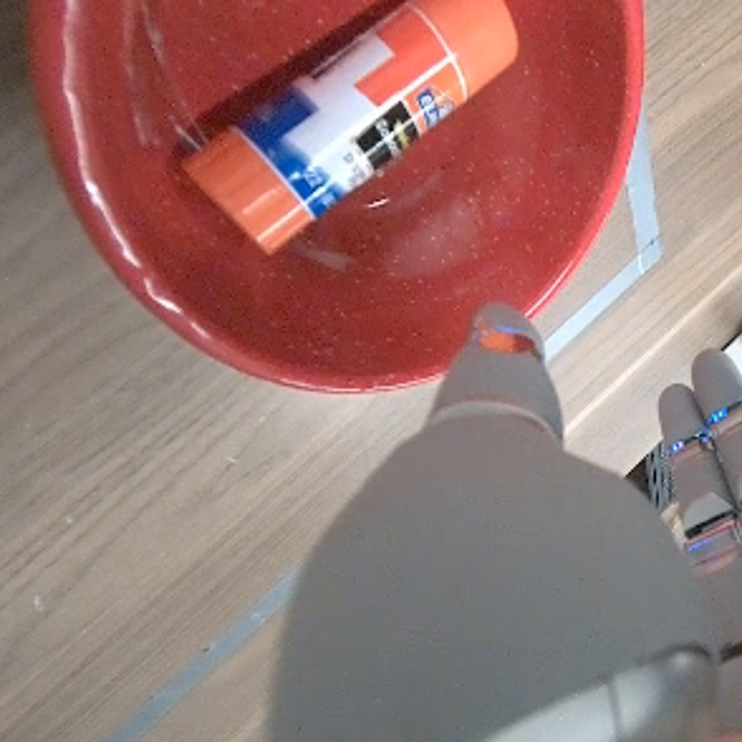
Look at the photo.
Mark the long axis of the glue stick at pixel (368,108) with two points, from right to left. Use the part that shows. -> (512,20) and (214,202)
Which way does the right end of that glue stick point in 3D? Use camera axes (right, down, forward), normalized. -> (0.76, -0.64, 0.05)
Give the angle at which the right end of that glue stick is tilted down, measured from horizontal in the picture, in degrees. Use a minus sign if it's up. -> -31
